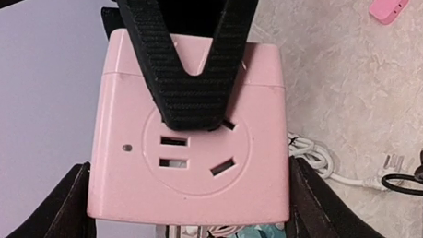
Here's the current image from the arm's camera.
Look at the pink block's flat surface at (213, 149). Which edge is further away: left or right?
right
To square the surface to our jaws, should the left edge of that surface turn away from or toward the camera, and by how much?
turn it away from the camera by 10°
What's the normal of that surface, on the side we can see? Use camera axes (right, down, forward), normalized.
(0.24, -0.18, -0.95)
